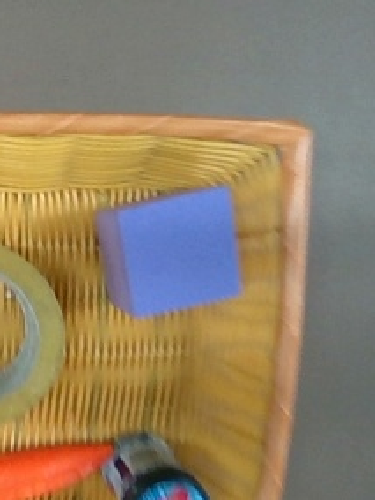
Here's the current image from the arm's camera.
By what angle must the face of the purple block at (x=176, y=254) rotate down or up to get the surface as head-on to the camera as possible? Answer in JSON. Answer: {"turn": "up", "degrees": 2}
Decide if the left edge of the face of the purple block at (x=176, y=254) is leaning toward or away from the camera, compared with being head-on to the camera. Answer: Toward
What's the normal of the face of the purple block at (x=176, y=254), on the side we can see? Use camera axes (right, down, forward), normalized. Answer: x=0.29, y=0.03, z=-0.96
